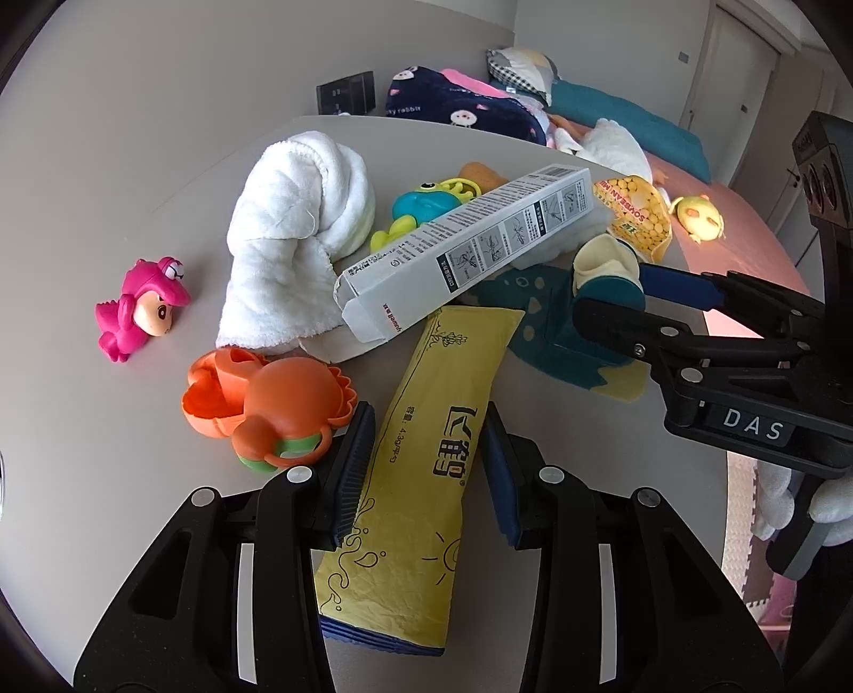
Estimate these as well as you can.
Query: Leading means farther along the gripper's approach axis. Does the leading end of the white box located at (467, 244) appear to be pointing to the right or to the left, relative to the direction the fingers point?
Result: To the right
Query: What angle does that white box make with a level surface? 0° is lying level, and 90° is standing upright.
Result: 12°
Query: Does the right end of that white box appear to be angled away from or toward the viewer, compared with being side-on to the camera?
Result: Away from the viewer
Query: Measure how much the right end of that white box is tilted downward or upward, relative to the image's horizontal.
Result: Upward by 32°
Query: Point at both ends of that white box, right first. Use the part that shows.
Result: (590, 173) and (346, 324)
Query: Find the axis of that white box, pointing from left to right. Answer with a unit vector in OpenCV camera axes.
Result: x=0.80, y=-0.58, z=0.18
